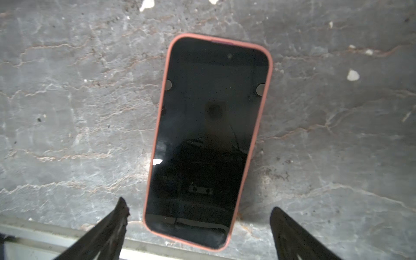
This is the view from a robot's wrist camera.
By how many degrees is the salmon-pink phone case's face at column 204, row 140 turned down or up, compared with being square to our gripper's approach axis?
Up by 20 degrees
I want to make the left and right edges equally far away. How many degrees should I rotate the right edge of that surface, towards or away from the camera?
Turn it away from the camera by 5 degrees
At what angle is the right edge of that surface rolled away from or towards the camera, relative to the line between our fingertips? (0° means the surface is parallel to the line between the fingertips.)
Towards by 8 degrees
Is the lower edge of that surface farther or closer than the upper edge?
Farther
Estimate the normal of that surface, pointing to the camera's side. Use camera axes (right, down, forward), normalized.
[-0.06, 0.12, -0.99]
